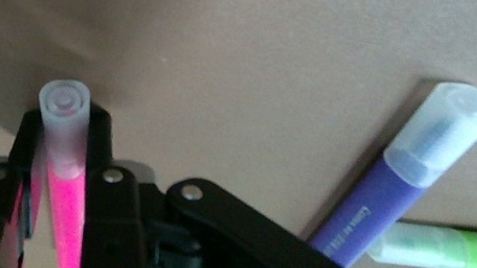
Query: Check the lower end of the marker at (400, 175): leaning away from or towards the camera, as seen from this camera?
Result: away
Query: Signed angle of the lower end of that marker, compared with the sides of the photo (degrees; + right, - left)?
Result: -39
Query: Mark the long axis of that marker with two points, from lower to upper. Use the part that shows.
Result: (329, 262) and (472, 86)
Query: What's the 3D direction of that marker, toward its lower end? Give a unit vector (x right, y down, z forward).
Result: (-0.28, 0.61, 0.74)
